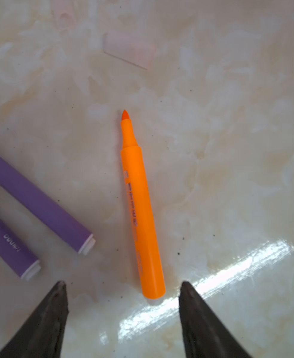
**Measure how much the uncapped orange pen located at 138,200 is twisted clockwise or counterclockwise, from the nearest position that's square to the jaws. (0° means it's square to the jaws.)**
11° counterclockwise

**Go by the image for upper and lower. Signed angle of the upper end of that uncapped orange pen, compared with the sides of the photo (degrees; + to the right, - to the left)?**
-9

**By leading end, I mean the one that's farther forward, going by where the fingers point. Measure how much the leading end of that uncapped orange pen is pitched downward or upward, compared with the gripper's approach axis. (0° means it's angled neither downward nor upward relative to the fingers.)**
57° upward

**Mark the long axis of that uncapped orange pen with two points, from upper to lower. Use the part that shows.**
124,110 and 155,299

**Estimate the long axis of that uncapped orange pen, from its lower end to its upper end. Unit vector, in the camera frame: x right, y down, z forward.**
[-0.18, -0.98, 0.09]

